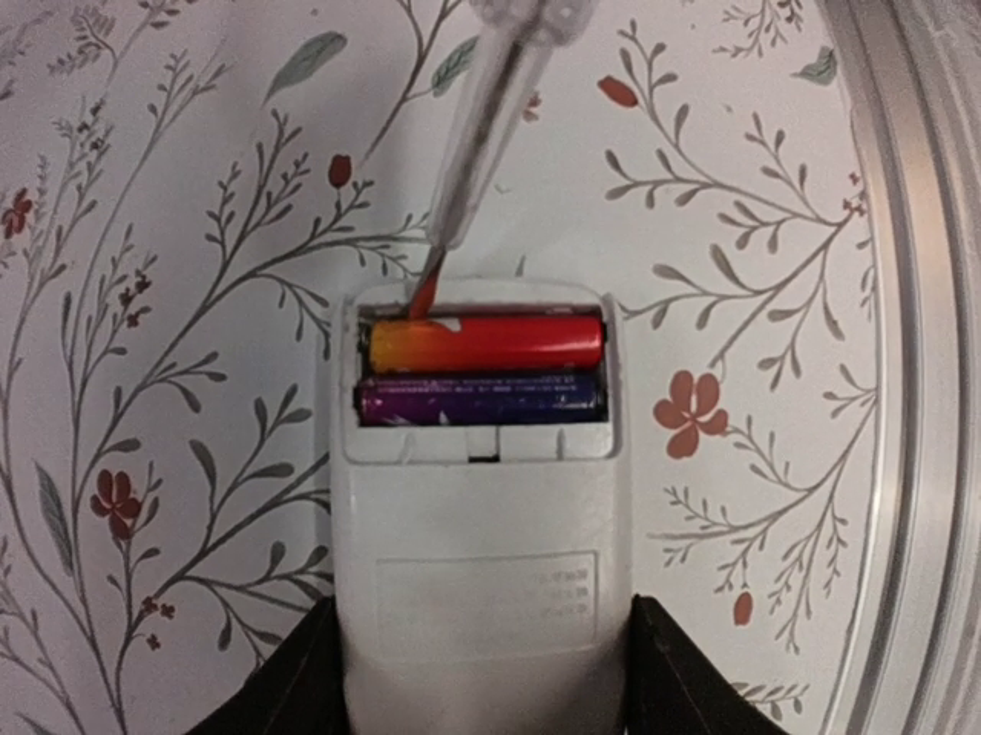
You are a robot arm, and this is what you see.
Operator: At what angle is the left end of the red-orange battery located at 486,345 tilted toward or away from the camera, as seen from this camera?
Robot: toward the camera by 5°
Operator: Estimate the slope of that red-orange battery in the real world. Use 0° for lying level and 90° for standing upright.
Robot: 1°
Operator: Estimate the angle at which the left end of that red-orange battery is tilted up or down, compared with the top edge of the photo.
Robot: down by 2°
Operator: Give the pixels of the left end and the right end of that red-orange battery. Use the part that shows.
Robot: 368,350 and 603,341
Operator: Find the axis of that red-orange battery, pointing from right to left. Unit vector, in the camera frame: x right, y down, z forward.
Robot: x=-1.00, y=0.04, z=-0.09
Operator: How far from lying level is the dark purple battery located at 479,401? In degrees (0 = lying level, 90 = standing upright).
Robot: 1°
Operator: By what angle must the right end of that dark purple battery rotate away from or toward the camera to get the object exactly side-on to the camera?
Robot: turn it toward the camera by 4°
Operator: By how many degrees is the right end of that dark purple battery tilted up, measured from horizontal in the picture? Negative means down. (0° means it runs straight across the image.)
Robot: 1
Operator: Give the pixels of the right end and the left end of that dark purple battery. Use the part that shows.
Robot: 601,397 and 357,403
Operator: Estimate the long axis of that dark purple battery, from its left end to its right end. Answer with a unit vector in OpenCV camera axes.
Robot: x=1.00, y=-0.02, z=0.09
